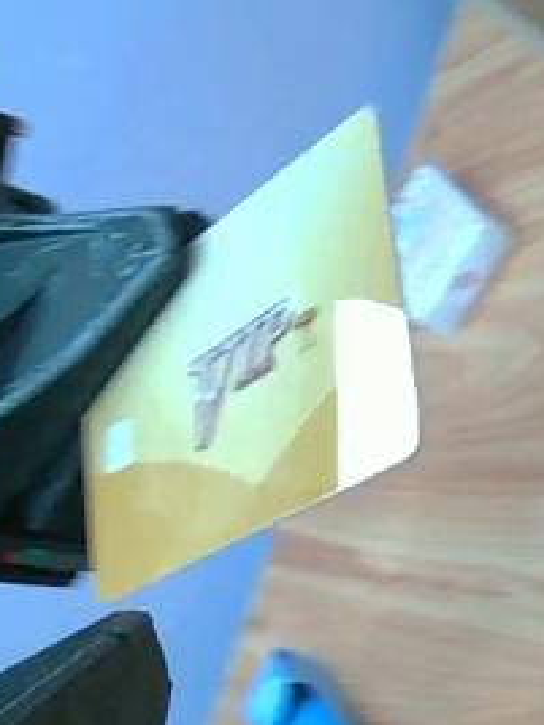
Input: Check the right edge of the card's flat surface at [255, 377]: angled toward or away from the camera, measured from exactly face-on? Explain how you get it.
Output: Normal (right, down, forward): [-0.82, -0.20, -0.54]
Result: Toward.
